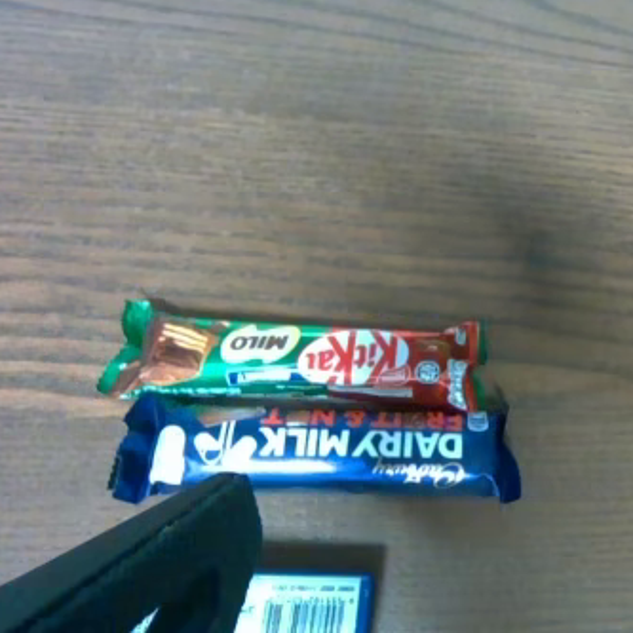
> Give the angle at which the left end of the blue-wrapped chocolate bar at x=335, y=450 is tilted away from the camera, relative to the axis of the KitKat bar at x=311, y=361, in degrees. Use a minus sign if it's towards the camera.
0
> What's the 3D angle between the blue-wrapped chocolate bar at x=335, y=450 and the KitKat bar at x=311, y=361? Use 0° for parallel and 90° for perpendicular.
2°
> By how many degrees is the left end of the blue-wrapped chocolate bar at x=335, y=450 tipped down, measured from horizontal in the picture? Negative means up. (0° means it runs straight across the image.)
-4
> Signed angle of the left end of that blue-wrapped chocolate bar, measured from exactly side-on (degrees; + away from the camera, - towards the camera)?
7
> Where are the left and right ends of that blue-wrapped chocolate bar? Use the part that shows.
x=119, y=435 and x=521, y=463
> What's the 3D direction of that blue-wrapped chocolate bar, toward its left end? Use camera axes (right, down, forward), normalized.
(-0.98, -0.11, 0.17)
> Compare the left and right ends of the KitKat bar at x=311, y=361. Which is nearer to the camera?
the right end
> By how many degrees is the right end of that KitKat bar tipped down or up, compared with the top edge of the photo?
4° down
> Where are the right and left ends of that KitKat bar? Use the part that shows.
x=484, y=372 and x=103, y=349
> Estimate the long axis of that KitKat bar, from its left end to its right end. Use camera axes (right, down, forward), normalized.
(0.98, 0.08, -0.17)
